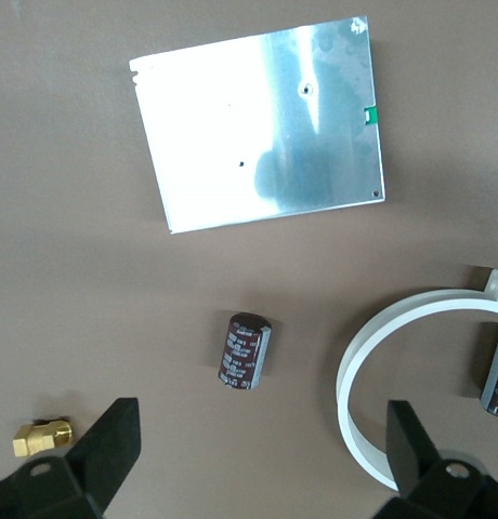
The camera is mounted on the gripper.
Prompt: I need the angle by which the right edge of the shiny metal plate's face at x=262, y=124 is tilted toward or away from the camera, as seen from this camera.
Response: 6 degrees toward.

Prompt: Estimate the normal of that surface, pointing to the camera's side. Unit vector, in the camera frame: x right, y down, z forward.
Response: [-0.13, 0.28, -0.95]

